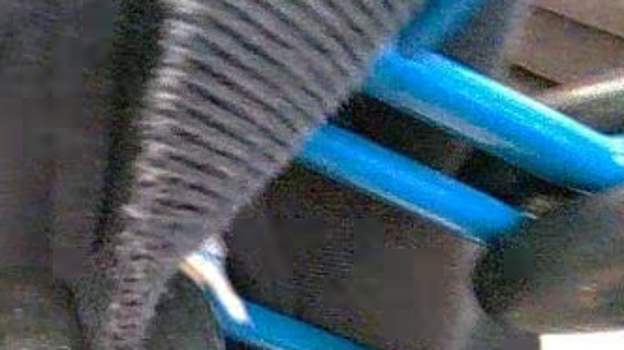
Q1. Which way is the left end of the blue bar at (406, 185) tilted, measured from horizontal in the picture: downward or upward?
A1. Up.

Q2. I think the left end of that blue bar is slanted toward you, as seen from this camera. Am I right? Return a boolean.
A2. True

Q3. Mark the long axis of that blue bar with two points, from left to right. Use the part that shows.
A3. (305, 143) and (517, 231)

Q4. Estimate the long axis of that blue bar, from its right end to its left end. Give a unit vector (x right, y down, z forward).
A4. [-0.70, -0.30, -0.65]

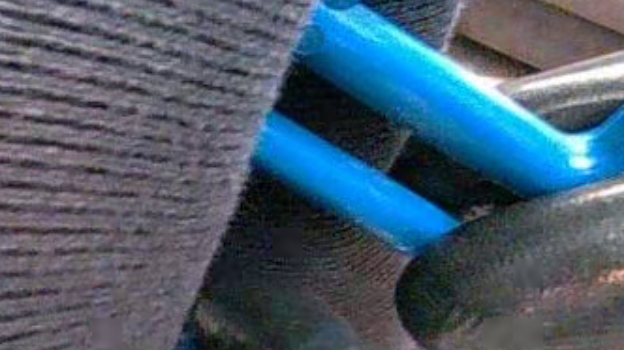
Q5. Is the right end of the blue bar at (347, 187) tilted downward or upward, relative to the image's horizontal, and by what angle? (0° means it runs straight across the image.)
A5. Down by 30°.

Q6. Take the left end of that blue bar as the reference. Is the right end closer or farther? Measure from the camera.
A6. Farther.

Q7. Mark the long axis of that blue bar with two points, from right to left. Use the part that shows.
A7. (444, 243) and (256, 135)

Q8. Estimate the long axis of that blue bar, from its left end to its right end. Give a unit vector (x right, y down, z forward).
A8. [0.82, 0.50, 0.27]

